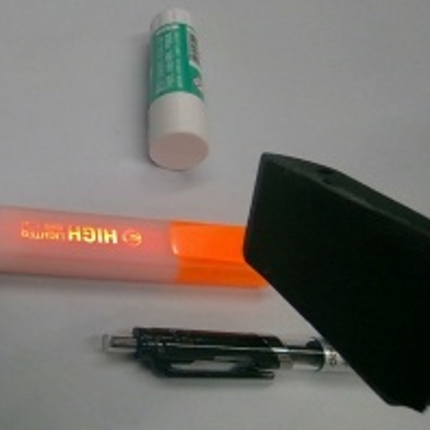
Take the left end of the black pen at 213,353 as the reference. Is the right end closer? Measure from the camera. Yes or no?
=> no
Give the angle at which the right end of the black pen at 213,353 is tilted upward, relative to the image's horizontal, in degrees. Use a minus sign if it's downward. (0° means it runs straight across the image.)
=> -4
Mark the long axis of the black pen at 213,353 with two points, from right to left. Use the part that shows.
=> 343,362 and 103,347
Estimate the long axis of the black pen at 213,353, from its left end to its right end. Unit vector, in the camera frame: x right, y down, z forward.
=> [0.87, 0.07, 0.49]
